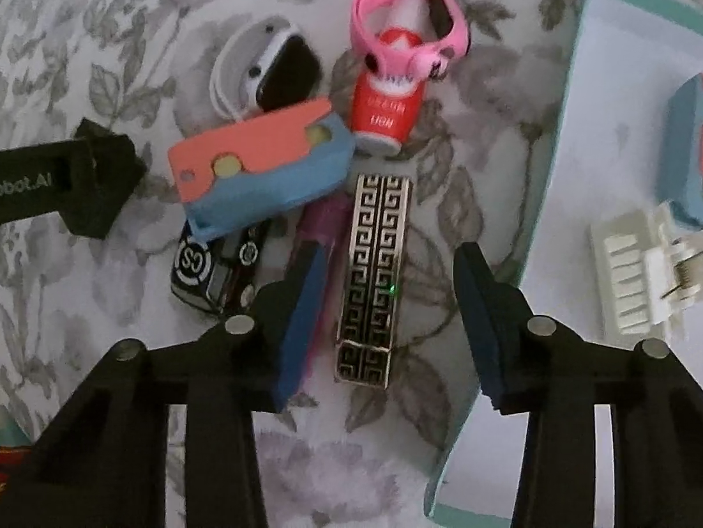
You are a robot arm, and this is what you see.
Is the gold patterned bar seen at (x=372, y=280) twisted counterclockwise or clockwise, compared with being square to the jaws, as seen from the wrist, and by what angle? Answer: Clockwise by 9°.
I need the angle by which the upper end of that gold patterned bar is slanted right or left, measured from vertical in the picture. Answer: Right by 8°.
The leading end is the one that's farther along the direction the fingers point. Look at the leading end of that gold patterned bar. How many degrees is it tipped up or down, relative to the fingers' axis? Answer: Up by 57°.
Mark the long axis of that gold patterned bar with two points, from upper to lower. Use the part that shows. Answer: (x=386, y=174) and (x=357, y=385)
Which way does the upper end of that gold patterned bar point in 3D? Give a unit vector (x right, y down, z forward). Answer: [0.14, -0.99, 0.01]
